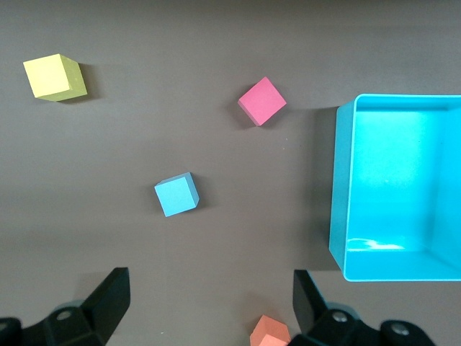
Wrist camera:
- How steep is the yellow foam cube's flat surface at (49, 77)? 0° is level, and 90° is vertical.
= 0°.
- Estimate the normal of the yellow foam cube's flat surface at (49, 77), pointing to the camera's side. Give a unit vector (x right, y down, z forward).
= [0.00, 0.14, -0.99]
